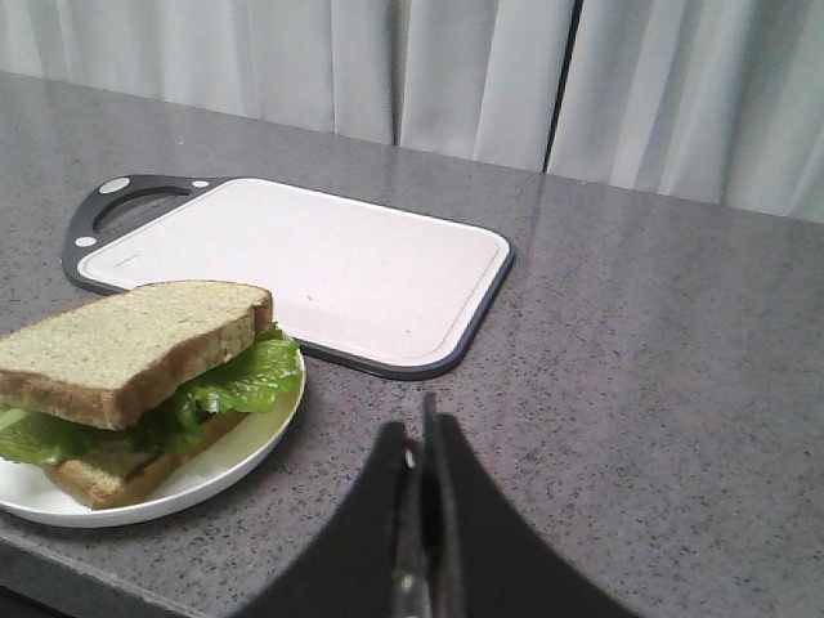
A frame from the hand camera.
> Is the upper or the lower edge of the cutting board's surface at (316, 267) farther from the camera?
upper
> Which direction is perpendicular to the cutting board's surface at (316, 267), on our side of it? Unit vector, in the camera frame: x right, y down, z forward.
x=0.08, y=-0.84, z=-0.53
